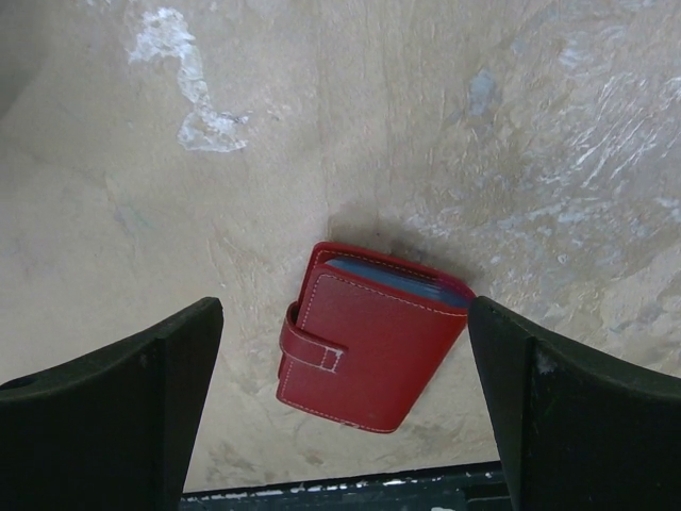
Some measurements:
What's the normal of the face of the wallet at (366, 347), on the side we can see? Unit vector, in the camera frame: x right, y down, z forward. (-0.15, 0.58, -0.80)
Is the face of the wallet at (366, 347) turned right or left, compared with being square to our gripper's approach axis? Left.
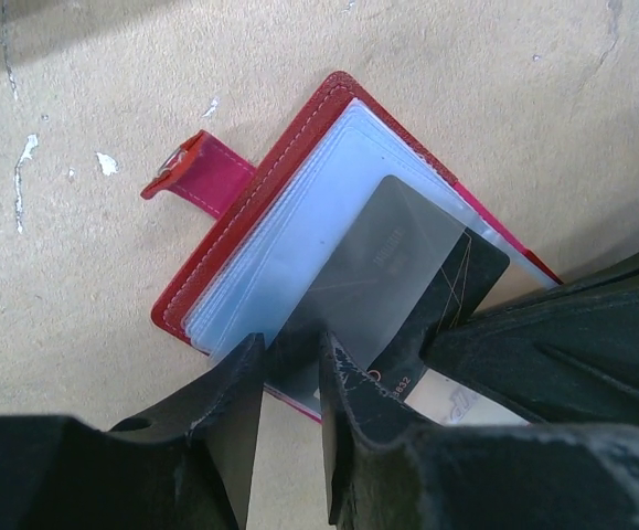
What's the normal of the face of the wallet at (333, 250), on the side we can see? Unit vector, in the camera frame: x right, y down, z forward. (0.17, 0.18, -0.97)
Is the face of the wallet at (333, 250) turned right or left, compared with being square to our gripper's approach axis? Right.
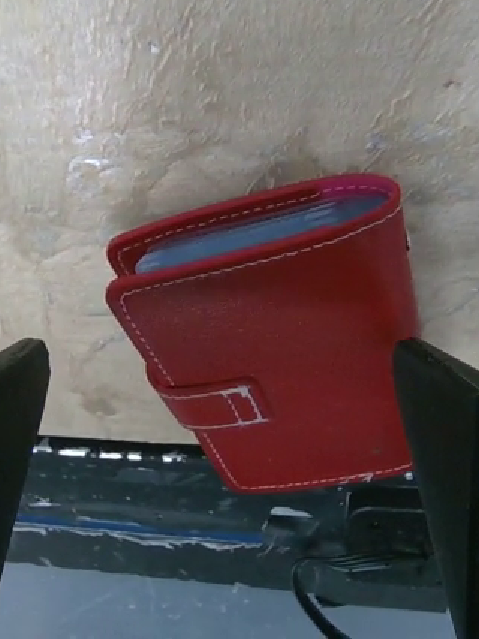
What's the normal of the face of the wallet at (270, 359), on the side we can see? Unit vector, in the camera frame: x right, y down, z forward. (-0.01, 0.69, -0.73)
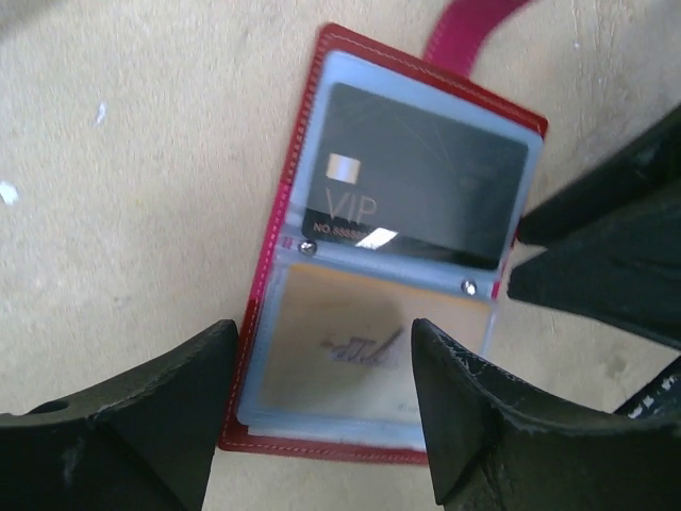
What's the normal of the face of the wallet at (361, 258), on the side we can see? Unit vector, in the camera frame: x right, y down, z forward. (0.28, 0.14, -0.95)
